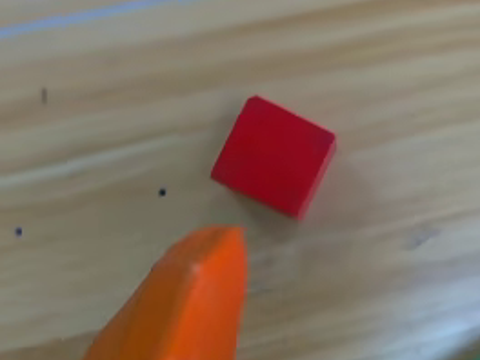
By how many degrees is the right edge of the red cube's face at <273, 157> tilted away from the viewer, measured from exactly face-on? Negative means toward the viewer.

-6

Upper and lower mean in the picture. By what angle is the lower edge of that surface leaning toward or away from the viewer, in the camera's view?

Toward by 7°

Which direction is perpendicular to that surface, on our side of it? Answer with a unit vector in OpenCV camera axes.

[-0.14, -0.09, -0.99]

